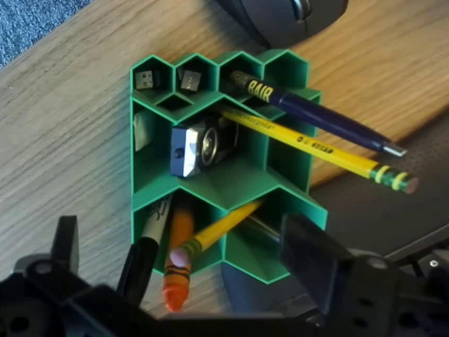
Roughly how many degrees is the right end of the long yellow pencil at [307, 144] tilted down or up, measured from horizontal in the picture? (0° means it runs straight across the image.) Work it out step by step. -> Ends: right [416, 188]; left [217, 107]
Result: 22° down
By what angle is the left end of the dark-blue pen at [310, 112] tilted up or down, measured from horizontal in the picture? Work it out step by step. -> Ends: left [230, 76]; right [404, 154]
Result: 24° up
